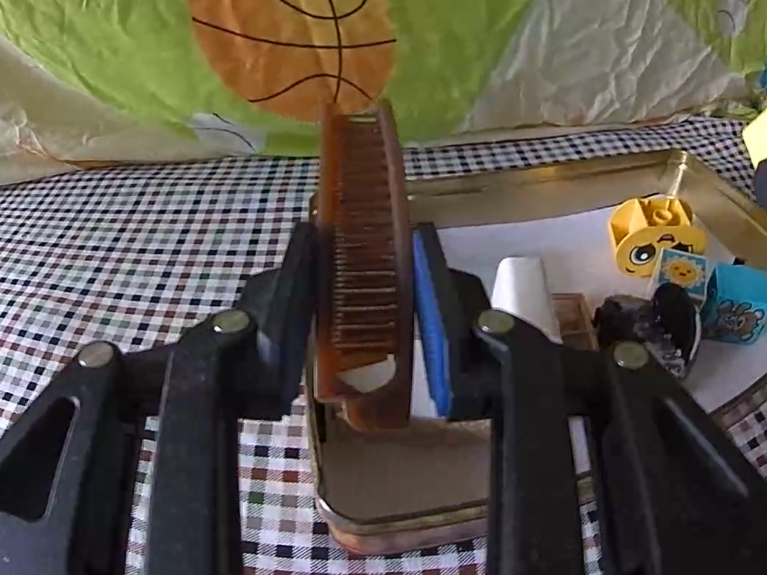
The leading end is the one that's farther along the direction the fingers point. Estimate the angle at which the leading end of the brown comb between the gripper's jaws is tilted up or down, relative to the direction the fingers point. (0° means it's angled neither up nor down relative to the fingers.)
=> 38° up
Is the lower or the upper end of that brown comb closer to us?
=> the lower end
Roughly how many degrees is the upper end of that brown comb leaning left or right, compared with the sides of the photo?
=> 0°
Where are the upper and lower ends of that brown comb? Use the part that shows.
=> [362, 103] and [363, 429]
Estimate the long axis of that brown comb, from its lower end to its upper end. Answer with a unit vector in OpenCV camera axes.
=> x=-0.02, y=-0.96, z=0.27
